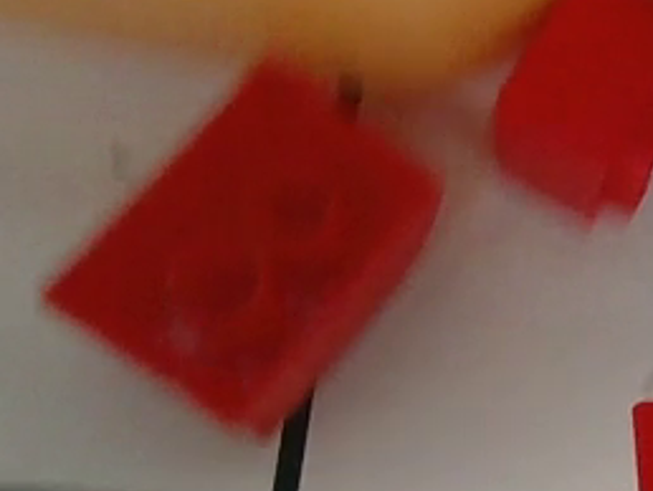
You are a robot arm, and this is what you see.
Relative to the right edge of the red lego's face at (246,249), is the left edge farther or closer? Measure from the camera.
Farther.
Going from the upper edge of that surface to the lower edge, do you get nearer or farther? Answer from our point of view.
Nearer.
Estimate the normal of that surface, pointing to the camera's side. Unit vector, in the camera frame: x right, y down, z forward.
[-0.14, -0.26, -0.96]
